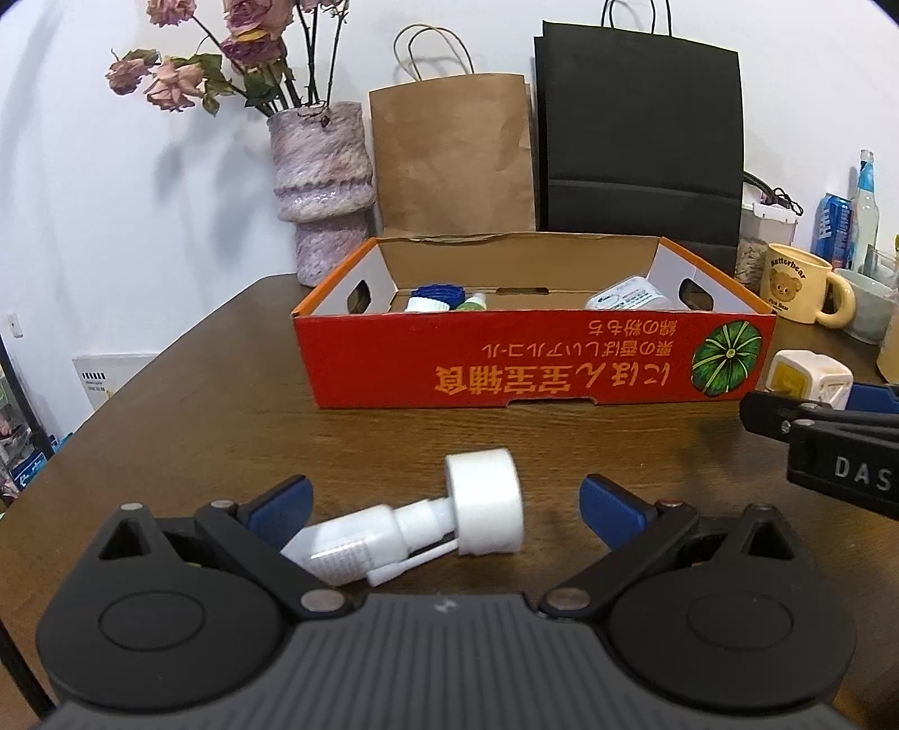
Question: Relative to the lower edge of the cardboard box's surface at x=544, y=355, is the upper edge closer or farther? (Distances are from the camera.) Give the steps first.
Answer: Normal (right, down, forward): [-0.06, 0.54, -0.84]
Result: Closer

